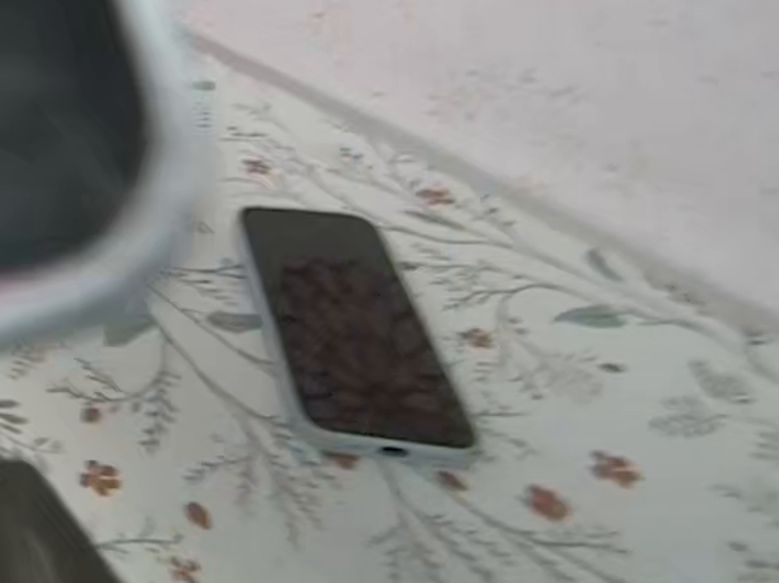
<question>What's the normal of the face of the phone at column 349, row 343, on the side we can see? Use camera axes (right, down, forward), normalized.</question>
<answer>(0.22, -0.76, -0.62)</answer>
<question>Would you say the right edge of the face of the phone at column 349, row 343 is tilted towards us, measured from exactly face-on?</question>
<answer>No.</answer>
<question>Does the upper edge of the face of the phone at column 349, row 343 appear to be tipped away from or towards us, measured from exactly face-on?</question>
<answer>Away.</answer>
